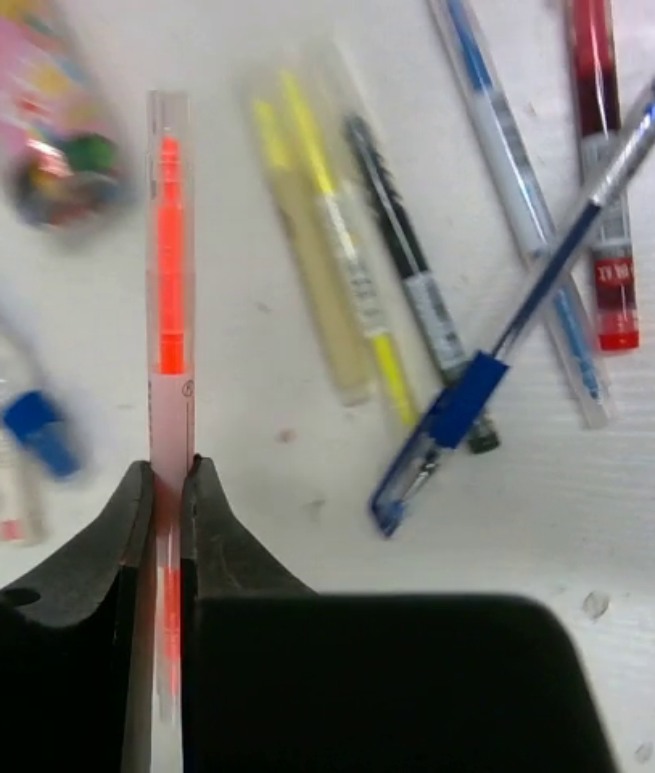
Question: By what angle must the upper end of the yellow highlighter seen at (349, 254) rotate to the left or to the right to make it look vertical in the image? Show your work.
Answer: Ends: upper (283, 71); lower (410, 426)
Result: Turn it 20 deg right

